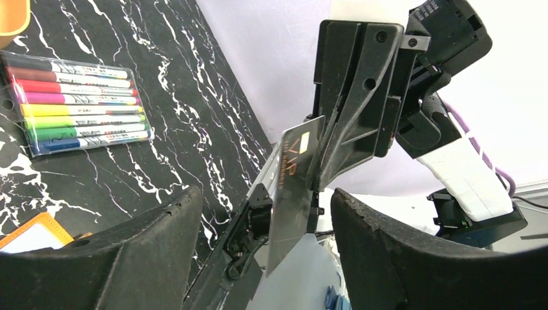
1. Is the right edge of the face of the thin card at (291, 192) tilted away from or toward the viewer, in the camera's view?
Away
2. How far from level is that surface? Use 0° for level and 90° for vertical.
31 deg
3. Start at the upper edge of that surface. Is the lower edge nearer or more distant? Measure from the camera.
More distant
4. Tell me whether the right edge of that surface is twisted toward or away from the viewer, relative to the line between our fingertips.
Away
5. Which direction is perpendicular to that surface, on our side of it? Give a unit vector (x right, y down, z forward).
x=0.85, y=0.25, z=-0.47
